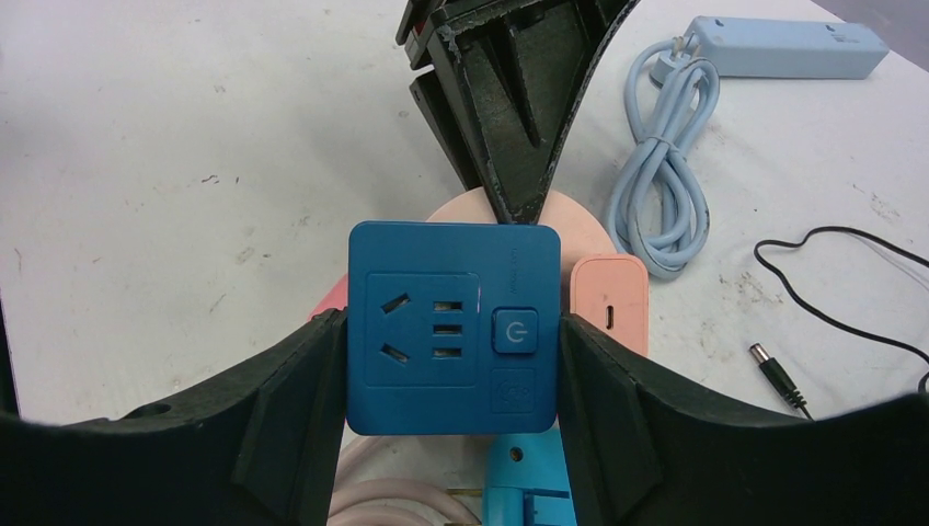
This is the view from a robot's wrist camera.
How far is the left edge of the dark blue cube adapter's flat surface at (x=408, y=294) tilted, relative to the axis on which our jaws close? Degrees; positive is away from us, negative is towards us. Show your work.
Normal (right, down, forward): x=0.10, y=-0.07, z=-0.99
Line between the fingertips: x=1.00, y=0.00, z=0.01
Result: -5
